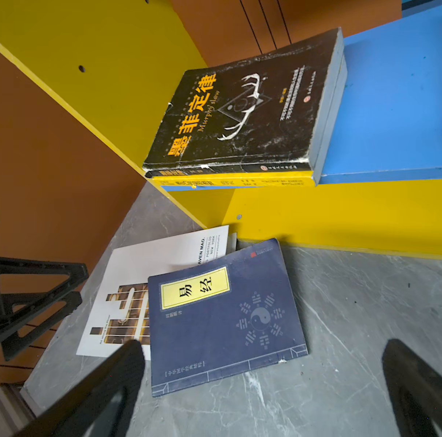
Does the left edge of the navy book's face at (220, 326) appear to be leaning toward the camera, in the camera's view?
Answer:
no
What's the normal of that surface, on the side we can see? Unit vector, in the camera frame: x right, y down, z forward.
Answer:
x=-0.35, y=-0.44, z=-0.83
